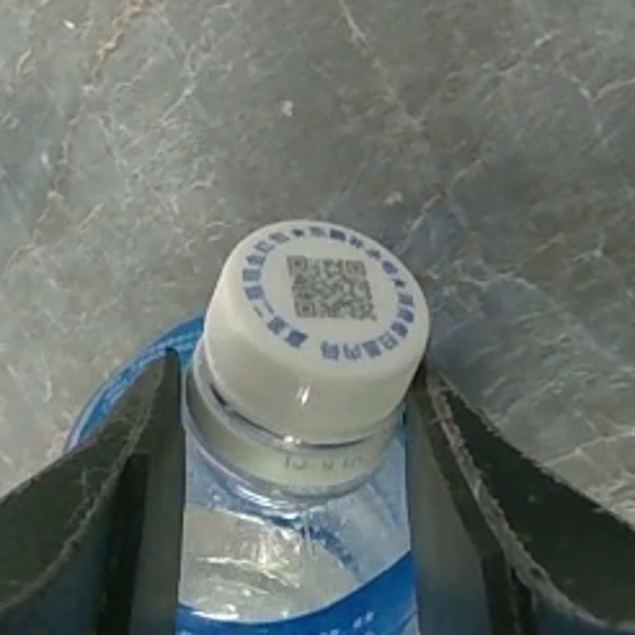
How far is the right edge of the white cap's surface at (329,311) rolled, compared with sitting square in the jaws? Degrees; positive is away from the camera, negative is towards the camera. 14
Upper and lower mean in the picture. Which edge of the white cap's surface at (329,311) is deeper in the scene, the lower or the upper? Upper
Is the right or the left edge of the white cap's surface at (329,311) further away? Right
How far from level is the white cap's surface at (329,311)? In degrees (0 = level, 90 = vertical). 88°
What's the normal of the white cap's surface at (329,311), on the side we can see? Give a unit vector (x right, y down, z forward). [0.24, -0.65, -0.72]
